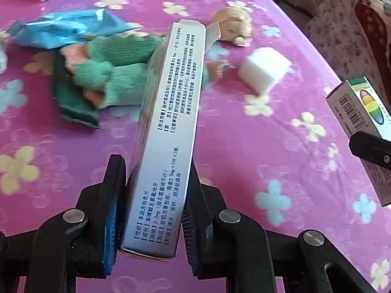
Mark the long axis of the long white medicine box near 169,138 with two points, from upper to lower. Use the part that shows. 185,18 and 149,257
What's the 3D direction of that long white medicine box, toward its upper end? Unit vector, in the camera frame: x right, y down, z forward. [0.09, -0.90, 0.42]
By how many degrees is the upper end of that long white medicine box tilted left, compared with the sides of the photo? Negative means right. -9
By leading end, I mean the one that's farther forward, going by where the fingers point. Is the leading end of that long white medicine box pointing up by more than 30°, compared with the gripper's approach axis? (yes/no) Yes
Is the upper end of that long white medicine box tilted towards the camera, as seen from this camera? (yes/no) No
